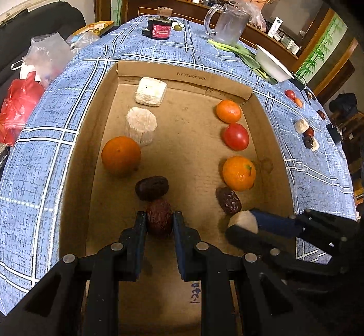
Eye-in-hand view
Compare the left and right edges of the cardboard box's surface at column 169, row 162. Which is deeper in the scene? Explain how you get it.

Normal (right, down, forward): x=0.28, y=-0.41, z=-0.87
Result: Right.

